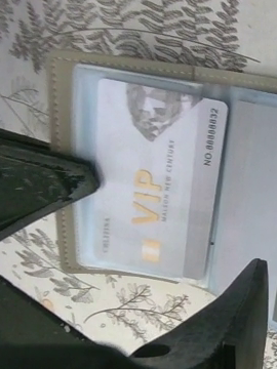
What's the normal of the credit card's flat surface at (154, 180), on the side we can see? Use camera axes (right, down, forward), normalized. [-0.41, 0.25, -0.88]
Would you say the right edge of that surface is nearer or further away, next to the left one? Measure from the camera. Nearer
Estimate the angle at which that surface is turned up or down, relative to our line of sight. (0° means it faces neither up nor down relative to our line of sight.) 15 degrees down
